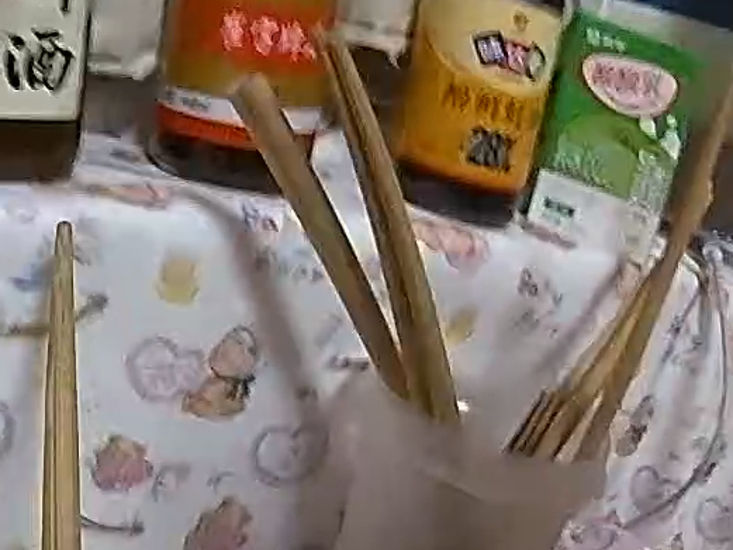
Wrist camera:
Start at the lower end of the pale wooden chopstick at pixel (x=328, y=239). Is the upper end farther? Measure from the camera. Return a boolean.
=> false
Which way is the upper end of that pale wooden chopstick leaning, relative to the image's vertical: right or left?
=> left
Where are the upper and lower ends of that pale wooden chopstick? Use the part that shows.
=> (x=240, y=79) and (x=405, y=404)
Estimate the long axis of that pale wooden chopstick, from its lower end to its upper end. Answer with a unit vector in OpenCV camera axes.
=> [-0.37, -0.80, -0.46]
